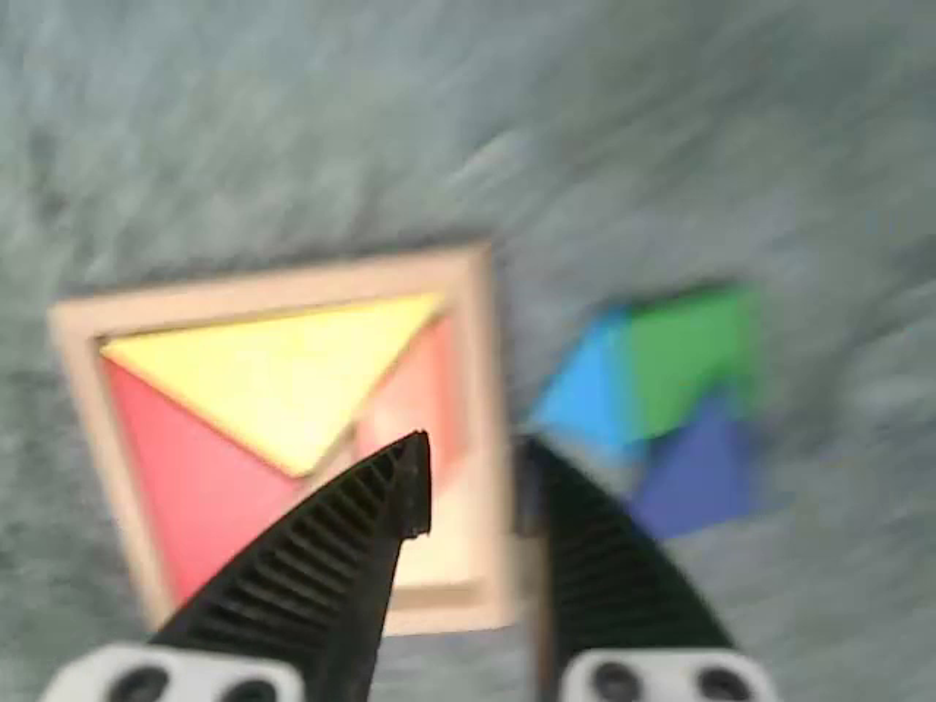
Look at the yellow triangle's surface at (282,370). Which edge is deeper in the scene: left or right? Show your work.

Normal (right, down, forward): [-0.07, 0.37, -0.92]
Result: Left

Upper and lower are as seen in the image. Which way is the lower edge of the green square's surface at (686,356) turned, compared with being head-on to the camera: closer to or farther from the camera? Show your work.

Normal (right, down, forward): [-0.05, 0.39, -0.92]
Result: Farther

